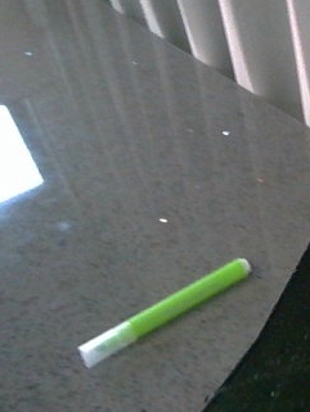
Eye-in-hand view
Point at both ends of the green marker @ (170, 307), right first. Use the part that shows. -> (248, 262) and (82, 359)
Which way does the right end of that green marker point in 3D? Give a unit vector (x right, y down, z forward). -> [0.90, -0.44, 0.07]
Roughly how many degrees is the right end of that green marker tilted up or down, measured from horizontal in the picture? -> Up by 30°
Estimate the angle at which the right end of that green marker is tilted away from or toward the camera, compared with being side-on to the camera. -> Away from the camera by 1°
